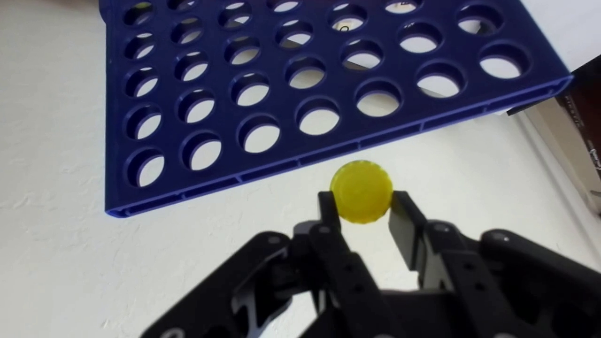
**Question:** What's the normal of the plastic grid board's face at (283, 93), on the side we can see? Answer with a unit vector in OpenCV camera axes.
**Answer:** (-0.20, -0.37, -0.91)

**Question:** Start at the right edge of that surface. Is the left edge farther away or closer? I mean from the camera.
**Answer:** farther away

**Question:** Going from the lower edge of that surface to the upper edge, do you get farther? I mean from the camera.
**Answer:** yep

